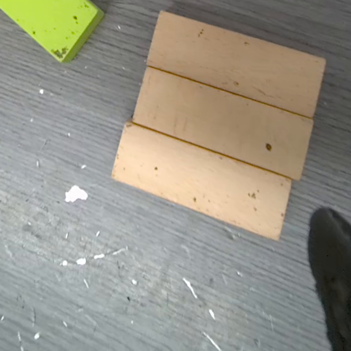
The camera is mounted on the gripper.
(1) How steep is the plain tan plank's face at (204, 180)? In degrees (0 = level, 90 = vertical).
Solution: 0°
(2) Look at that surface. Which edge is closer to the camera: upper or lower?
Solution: upper
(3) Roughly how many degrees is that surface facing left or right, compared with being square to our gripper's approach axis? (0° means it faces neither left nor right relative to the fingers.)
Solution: left by 12°
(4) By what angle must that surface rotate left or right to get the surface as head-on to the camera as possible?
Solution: 0°
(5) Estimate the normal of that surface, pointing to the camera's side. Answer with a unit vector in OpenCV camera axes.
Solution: (-0.06, 0.25, -0.97)
